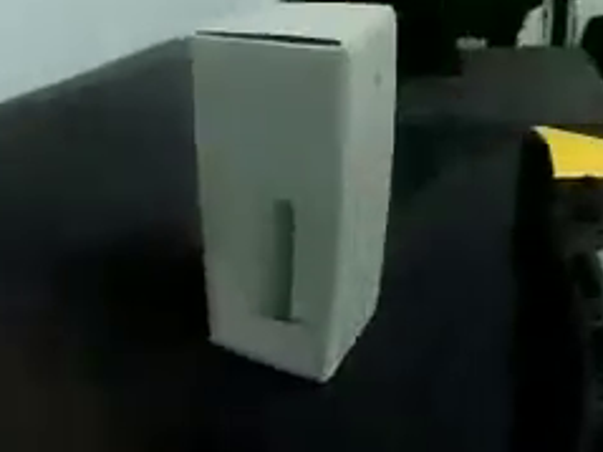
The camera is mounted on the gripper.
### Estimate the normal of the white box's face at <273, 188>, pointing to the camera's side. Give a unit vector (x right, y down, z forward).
[-0.42, 0.52, -0.74]

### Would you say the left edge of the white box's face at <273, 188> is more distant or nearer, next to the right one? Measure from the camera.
more distant

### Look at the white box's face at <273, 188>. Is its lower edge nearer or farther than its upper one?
farther

